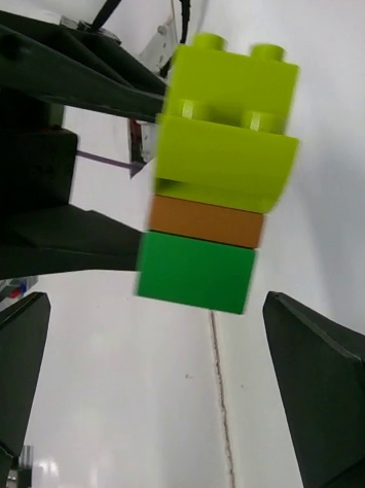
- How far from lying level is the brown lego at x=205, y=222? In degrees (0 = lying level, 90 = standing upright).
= 56 degrees
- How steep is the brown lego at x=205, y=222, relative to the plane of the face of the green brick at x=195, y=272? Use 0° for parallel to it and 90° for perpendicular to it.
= 0 degrees
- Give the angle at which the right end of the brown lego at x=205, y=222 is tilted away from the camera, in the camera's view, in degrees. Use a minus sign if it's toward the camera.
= 6
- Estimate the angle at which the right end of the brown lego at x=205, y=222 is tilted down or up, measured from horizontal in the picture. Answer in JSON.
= {"direction": "down", "degrees": 10}
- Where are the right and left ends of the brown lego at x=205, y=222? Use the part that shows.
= x=261, y=233 and x=150, y=213
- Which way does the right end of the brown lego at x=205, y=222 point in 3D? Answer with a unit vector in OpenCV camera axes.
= [0.98, 0.17, 0.06]
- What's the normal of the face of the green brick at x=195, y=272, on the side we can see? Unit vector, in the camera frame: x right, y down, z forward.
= [0.02, 0.23, -0.97]
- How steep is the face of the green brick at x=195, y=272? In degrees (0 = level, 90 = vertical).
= 58 degrees
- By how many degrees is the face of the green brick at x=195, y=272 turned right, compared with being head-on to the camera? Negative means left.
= 3
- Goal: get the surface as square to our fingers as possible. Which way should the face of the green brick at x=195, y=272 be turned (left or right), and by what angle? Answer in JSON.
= {"turn": "right", "degrees": 3}
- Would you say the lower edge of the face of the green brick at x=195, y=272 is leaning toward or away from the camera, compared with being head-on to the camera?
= away
